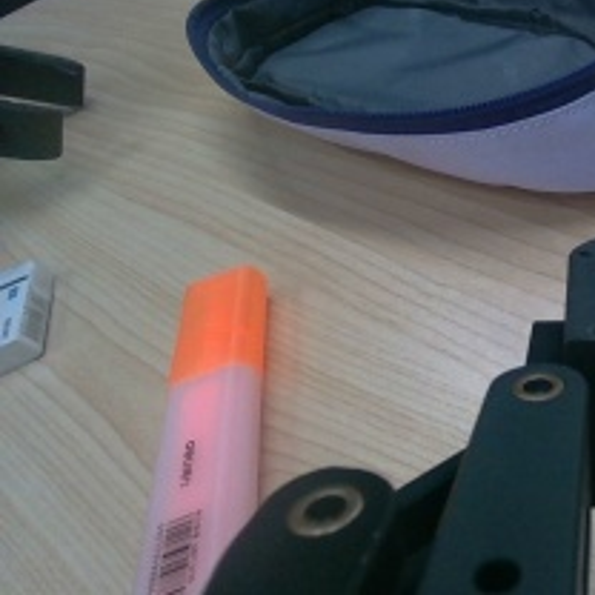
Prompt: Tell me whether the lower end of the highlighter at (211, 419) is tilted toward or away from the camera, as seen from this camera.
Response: Toward.

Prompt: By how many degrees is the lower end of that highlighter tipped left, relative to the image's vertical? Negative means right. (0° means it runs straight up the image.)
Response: 8

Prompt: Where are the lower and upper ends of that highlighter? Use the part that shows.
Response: (187, 594) and (231, 265)

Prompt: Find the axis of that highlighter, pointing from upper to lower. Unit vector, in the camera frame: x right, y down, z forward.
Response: [-0.01, 0.74, -0.67]

